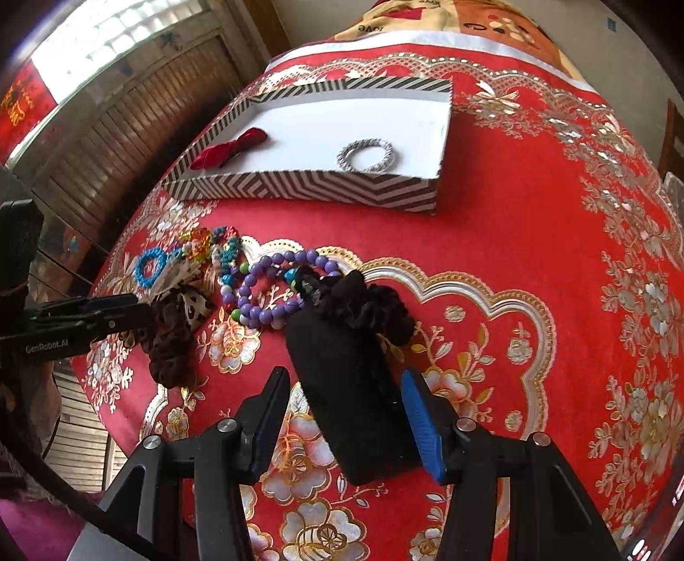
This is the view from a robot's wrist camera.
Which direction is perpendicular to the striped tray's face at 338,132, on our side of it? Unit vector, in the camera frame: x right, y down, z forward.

(-0.23, -0.47, -0.85)

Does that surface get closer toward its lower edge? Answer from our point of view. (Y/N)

Y

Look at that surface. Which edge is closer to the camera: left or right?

right

